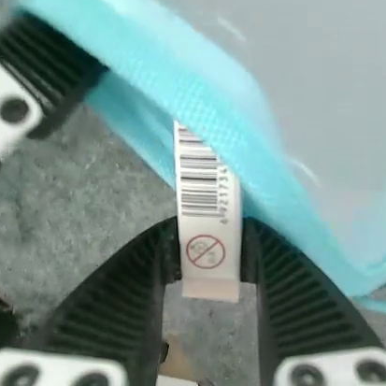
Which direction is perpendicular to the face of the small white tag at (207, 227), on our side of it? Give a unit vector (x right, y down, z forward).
[-0.11, 0.42, -0.90]
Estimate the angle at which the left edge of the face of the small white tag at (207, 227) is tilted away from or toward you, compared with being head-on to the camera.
5 degrees away from me
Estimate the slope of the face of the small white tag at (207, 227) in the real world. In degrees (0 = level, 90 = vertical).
2 degrees
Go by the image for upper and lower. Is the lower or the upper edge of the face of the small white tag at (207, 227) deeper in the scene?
The lower edge
